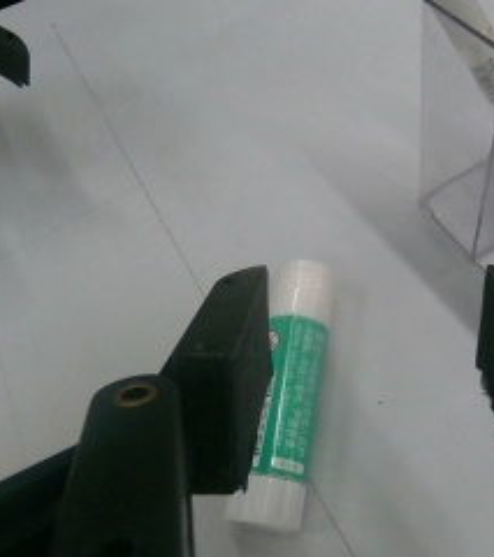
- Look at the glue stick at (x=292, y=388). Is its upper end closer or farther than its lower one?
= farther
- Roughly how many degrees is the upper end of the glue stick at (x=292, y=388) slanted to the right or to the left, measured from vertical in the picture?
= right by 7°
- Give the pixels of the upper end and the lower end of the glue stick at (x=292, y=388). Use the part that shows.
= (x=308, y=260) and (x=274, y=530)
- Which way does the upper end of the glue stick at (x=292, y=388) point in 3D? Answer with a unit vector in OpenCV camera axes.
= x=0.16, y=-0.86, z=0.48
